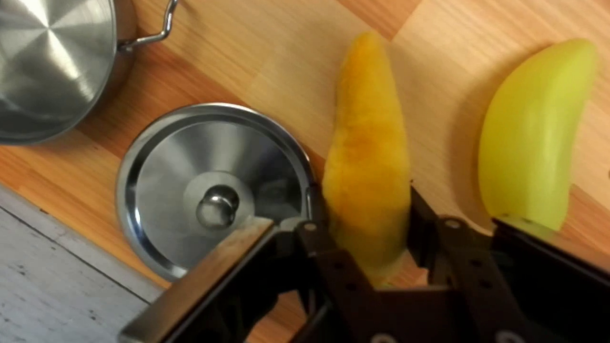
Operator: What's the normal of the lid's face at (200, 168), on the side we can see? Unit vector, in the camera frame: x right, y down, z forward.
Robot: [-0.03, 0.25, -0.97]
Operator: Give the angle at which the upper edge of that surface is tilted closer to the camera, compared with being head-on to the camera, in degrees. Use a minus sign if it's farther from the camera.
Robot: 15
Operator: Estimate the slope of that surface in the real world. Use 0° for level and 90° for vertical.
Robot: 2°
